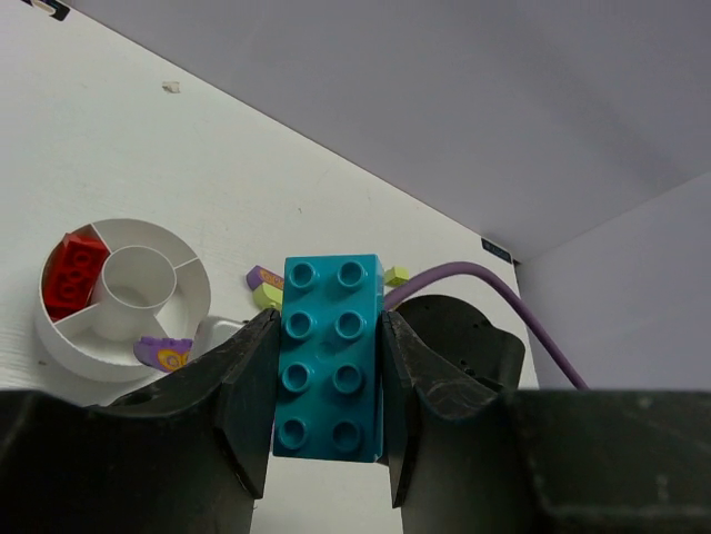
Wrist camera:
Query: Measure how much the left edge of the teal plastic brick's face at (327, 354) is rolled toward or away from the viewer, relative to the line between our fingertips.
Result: away by 8°
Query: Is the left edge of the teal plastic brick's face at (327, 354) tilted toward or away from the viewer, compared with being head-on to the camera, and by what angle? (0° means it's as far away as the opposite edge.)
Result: away by 11°
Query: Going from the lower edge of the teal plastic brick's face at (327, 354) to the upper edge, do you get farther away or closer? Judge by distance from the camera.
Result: farther away
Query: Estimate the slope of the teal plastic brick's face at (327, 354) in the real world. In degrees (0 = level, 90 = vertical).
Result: 45°
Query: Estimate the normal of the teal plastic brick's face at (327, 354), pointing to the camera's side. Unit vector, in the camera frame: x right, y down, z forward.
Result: [-0.13, -0.35, -0.93]
